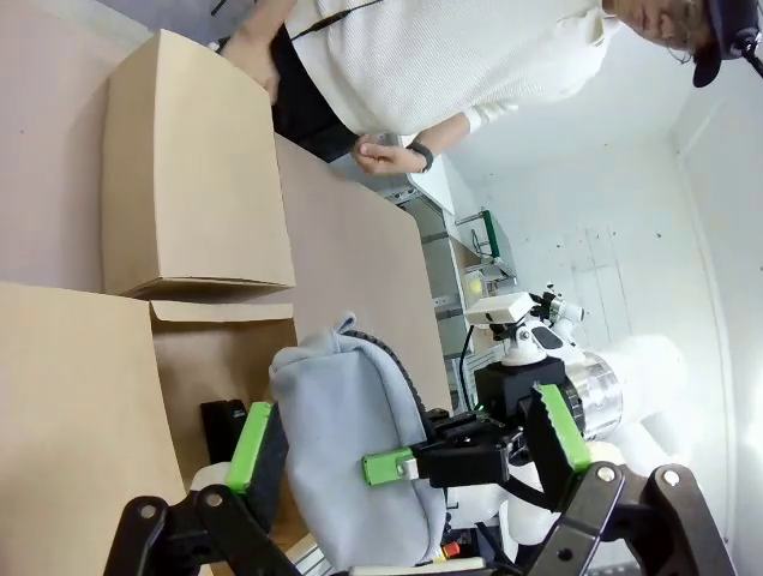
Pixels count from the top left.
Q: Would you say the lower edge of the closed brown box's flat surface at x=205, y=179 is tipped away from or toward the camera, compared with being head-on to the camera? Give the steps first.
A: Normal (right, down, forward): (0.90, -0.21, -0.39)
Result: toward the camera
